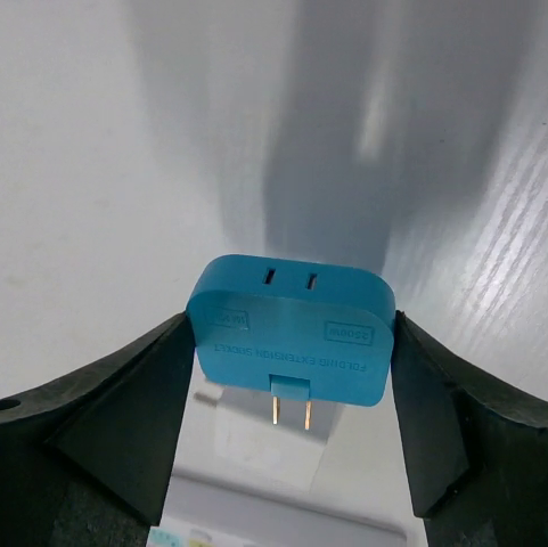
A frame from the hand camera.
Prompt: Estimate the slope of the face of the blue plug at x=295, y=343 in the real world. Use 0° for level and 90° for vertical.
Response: 6°

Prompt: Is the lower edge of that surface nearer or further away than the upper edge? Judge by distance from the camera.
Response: Further away

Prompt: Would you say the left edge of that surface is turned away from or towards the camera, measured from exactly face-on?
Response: Away from the camera

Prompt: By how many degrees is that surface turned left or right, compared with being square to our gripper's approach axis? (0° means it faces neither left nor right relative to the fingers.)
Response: Left by 10°

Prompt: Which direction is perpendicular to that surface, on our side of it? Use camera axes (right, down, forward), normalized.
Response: (-0.23, 0.64, -0.73)

